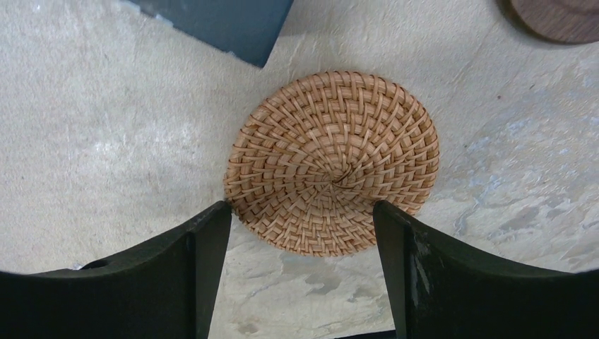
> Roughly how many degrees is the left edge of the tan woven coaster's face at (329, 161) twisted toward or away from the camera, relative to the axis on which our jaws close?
Toward the camera by 3°
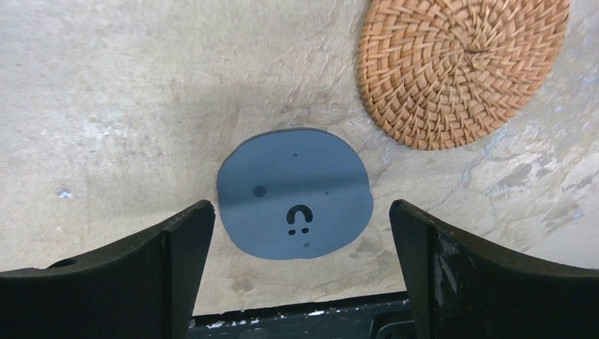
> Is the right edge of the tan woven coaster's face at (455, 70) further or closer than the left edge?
Further
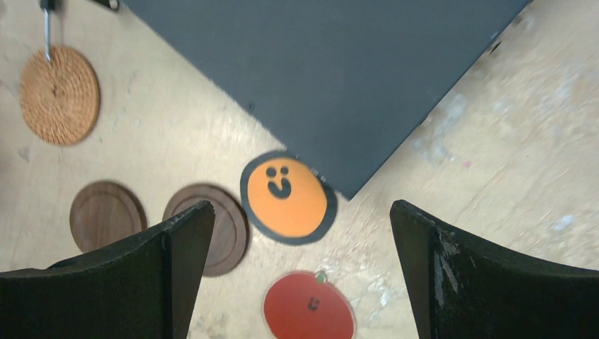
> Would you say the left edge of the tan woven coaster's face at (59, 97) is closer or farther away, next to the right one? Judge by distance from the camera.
Farther away
